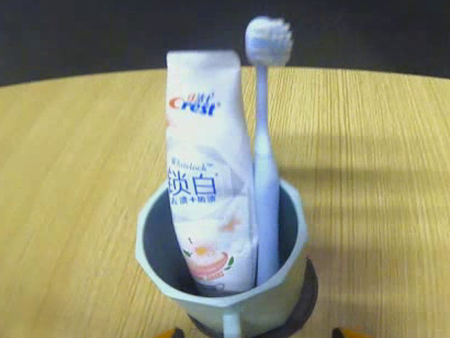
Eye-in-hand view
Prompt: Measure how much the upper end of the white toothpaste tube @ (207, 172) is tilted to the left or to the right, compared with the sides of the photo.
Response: left by 8 degrees

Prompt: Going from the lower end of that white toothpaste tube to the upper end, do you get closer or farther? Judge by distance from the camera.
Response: closer

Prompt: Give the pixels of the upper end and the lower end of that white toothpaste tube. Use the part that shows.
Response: (191, 49) and (227, 295)

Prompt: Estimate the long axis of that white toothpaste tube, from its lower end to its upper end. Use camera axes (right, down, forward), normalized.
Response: [-0.11, -0.97, -0.20]

